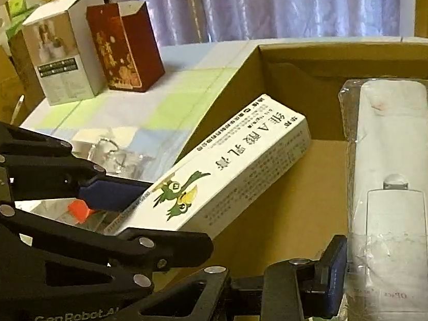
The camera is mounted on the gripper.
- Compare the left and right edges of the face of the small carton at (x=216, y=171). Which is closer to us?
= right
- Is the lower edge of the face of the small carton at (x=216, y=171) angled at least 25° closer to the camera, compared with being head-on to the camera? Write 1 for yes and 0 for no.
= 1
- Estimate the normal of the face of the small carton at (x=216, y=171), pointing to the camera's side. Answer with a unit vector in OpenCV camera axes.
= [-0.35, -0.65, -0.68]
